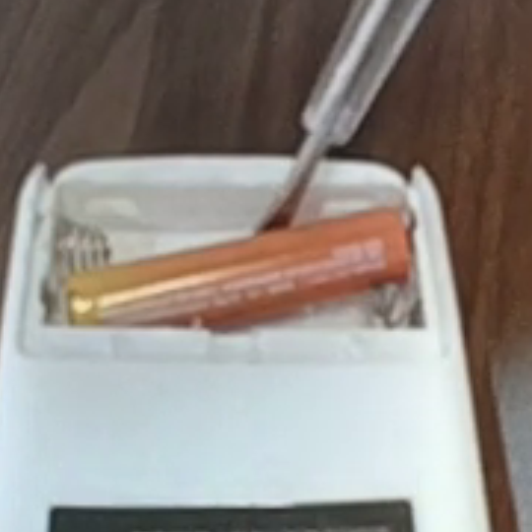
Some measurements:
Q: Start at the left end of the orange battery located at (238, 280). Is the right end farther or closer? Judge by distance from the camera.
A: Farther
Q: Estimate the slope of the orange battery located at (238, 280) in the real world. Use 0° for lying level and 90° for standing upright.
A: 28°
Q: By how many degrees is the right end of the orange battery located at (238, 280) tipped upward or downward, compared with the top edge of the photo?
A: Up by 10°
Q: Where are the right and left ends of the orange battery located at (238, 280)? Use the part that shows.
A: (411, 249) and (65, 308)
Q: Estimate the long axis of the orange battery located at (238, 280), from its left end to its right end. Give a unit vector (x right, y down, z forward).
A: (0.97, -0.17, 0.17)
